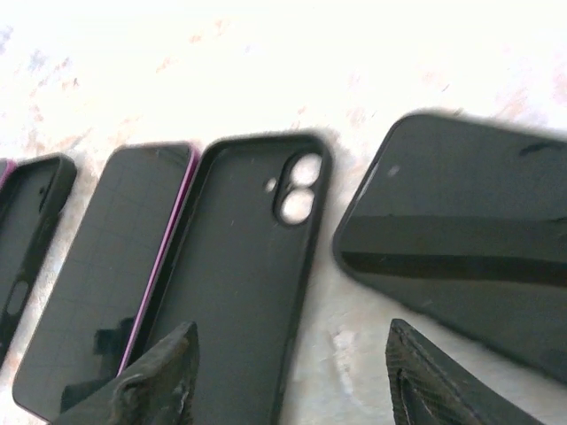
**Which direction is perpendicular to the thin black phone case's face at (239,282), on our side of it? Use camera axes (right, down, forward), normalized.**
x=-0.40, y=-0.40, z=-0.83

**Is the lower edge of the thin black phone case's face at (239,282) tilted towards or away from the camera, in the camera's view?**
Towards the camera

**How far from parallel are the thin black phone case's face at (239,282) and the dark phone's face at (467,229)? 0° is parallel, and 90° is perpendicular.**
2°

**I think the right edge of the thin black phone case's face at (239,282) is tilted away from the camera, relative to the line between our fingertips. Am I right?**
No

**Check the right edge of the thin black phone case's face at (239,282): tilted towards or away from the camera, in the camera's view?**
Towards the camera

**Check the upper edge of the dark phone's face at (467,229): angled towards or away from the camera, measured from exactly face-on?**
Away from the camera

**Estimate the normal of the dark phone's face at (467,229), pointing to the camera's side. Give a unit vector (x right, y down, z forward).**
x=-0.38, y=-0.39, z=-0.84

